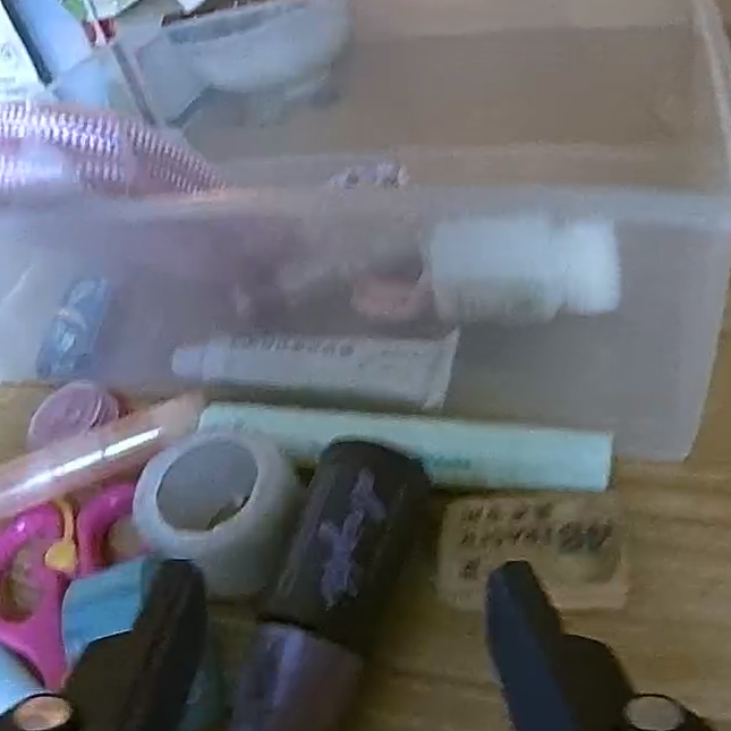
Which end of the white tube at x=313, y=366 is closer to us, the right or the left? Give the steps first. Ends: right x=455, y=376; left x=172, y=358
Axis, left to right (right, down, forward): x=0.90, y=0.06, z=-0.43
Result: Right
